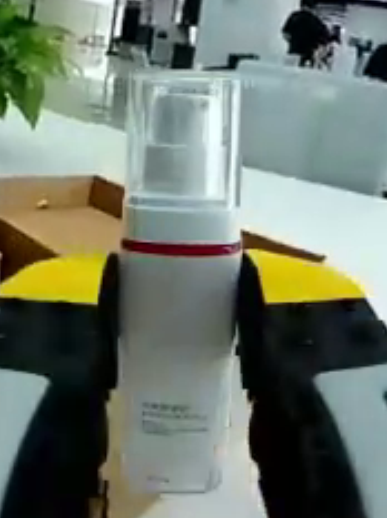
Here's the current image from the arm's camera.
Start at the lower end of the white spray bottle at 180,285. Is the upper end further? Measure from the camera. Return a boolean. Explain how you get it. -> Ends: upper 183,72; lower 173,492
Axis, lower to upper (right, down, forward): (0.02, -0.96, -0.29)
Result: false
